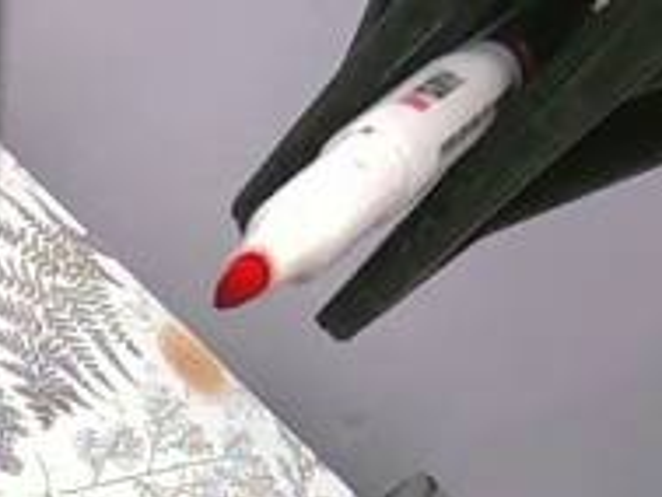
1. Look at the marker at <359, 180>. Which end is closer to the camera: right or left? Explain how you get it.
Ends: right <521, 42>; left <215, 302>
Axis, left to right (right, down, forward): x=0.35, y=-0.30, z=0.89
Result: left
